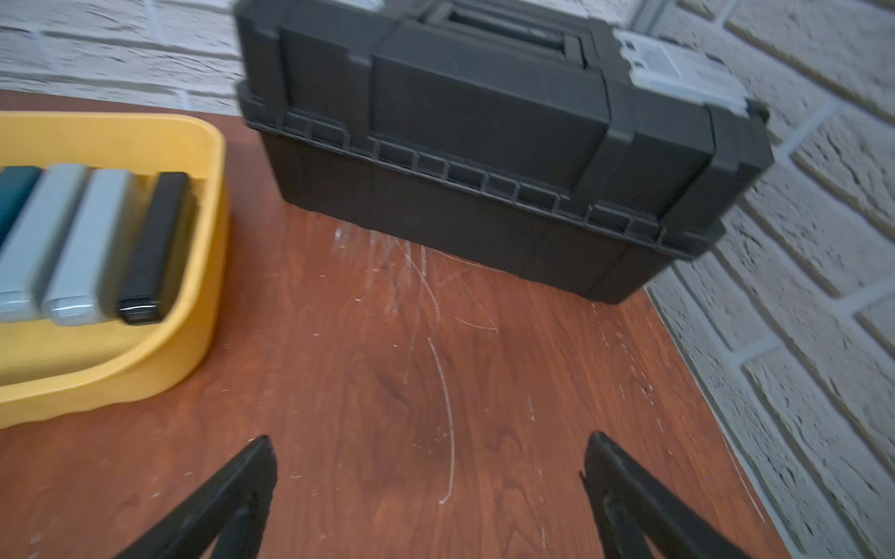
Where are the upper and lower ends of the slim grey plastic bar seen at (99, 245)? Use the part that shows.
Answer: (119, 168) and (78, 326)
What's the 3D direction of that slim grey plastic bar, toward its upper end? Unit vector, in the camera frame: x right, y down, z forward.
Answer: x=-0.33, y=-0.82, z=0.47
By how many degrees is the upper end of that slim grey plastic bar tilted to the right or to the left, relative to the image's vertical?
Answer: Right by 15°.
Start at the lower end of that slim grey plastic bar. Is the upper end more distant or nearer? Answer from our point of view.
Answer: More distant.
